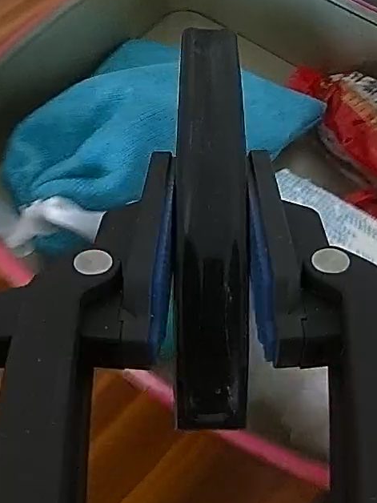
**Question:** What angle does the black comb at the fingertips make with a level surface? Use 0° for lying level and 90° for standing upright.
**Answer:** 14°

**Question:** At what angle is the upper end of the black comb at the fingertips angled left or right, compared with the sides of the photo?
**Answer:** 0°

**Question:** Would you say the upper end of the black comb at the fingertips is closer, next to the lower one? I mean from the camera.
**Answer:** nope

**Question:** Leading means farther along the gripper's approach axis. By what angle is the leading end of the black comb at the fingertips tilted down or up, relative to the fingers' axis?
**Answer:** up by 44°

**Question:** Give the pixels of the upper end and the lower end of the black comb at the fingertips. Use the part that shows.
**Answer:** (210, 28) and (212, 430)

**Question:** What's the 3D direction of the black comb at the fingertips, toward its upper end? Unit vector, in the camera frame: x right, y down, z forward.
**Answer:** x=0.01, y=-0.99, z=0.11

